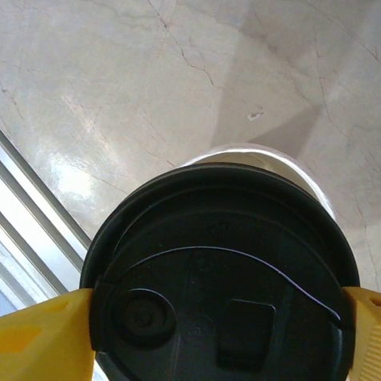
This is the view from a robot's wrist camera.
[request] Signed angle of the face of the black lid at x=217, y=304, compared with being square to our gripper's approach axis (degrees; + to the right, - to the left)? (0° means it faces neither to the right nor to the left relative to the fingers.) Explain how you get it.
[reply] Normal (right, down, forward): x=-0.11, y=0.16, z=-0.98
Fingers: x=0.07, y=-0.45, z=0.89
Result: -2
